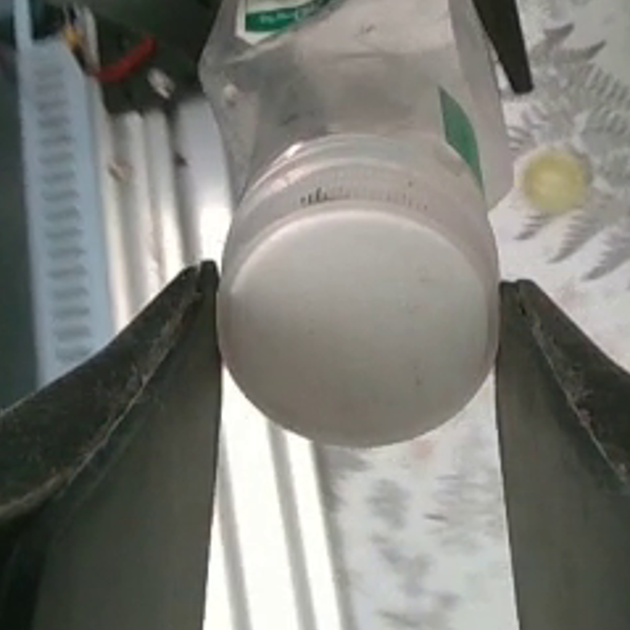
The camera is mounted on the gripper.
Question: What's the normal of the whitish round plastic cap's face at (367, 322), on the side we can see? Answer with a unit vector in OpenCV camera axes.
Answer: (-0.06, 0.46, -0.89)

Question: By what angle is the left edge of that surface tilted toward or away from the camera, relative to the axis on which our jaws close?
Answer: 0°

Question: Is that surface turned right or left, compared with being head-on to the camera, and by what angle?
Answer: 1° left

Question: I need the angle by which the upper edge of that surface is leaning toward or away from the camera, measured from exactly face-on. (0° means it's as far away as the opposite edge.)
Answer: 28° toward

